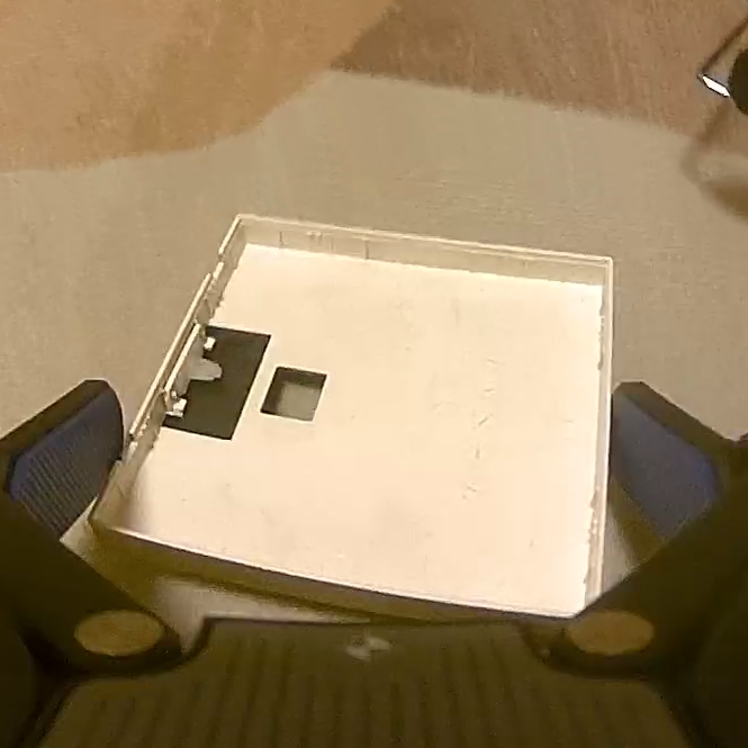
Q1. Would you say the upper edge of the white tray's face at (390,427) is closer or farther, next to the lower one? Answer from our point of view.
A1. Farther

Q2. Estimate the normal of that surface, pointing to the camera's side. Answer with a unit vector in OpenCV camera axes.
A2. x=-0.03, y=-0.51, z=-0.86

